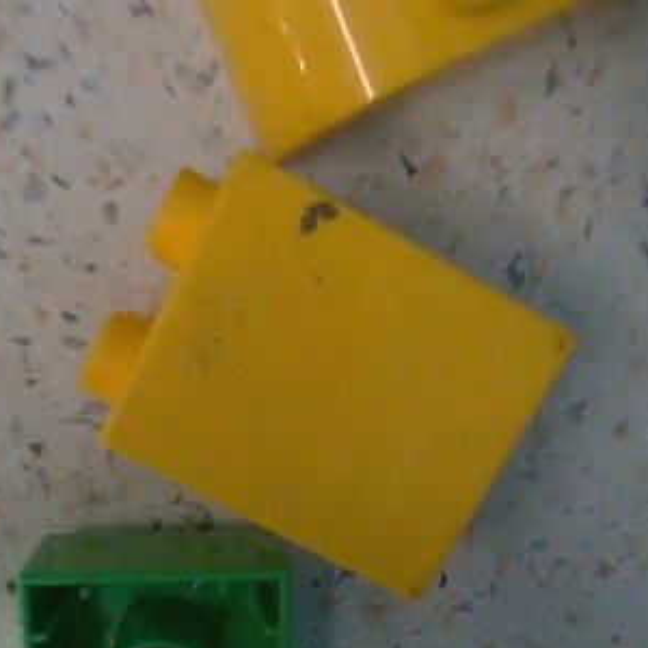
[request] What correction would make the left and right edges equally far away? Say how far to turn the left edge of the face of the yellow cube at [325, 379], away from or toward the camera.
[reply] turn it 8 degrees away from the camera
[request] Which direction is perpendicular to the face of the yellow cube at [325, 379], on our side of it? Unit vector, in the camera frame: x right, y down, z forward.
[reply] [0.13, 0.01, -0.99]
